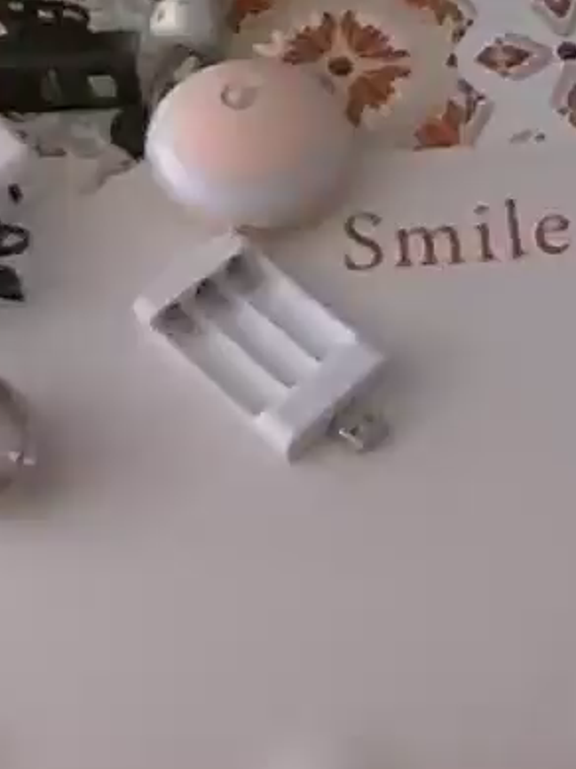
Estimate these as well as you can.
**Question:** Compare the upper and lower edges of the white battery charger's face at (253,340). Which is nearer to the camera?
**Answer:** the lower edge

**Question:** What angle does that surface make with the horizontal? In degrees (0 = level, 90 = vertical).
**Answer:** 3 degrees

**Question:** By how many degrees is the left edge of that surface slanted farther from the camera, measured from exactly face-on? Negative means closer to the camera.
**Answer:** 3

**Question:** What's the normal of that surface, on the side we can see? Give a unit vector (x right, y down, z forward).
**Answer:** x=-0.03, y=-0.33, z=-0.94

